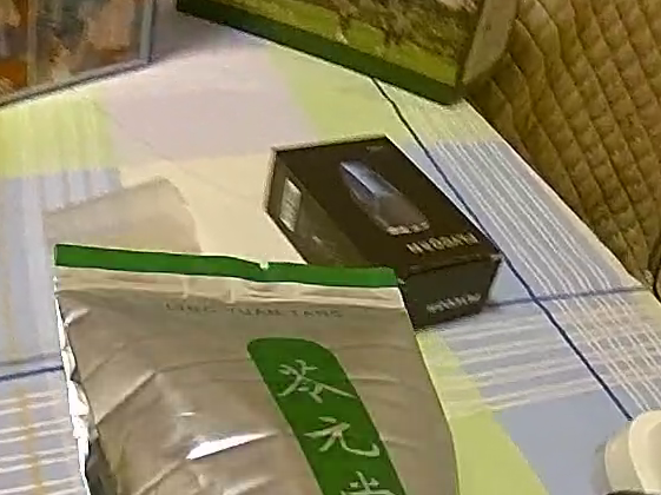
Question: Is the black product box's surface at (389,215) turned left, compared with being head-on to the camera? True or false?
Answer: False

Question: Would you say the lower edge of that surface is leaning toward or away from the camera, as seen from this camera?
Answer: Toward the camera

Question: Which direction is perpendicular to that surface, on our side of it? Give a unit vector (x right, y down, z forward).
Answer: [0.16, -0.79, -0.59]

